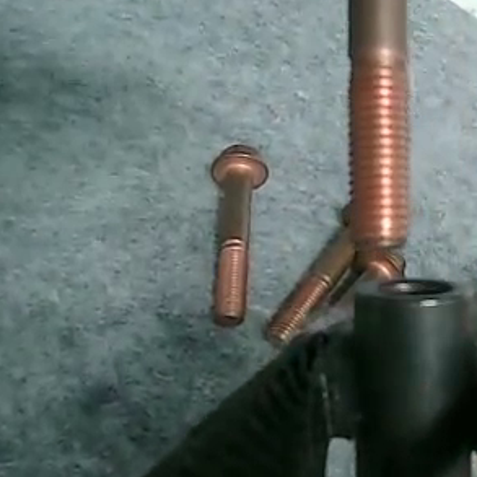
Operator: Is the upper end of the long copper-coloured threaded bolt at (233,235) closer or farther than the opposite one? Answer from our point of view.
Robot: Farther
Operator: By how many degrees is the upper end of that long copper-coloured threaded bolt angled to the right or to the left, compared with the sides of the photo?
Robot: 4° right
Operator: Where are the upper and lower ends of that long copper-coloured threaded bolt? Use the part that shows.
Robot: (239,145) and (228,326)
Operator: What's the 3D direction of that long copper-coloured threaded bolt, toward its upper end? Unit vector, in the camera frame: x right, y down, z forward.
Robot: x=0.03, y=-0.74, z=0.67
